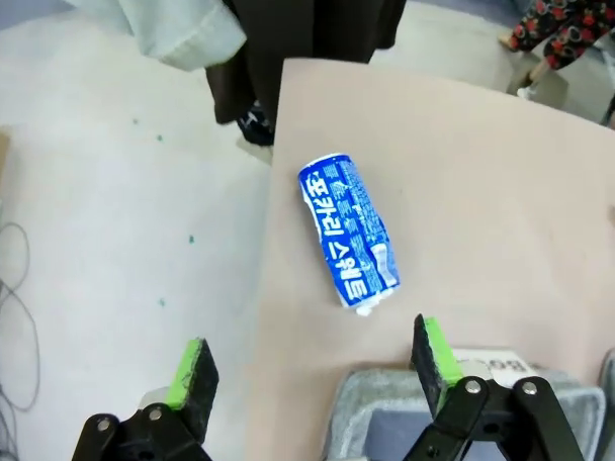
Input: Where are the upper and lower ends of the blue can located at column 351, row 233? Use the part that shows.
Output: column 322, row 156 and column 378, row 310
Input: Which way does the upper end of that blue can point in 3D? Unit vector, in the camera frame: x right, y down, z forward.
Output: (-0.33, -0.94, 0.10)
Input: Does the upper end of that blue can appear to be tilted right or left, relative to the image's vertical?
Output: Left.
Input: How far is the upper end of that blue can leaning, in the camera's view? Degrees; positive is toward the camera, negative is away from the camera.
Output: -3
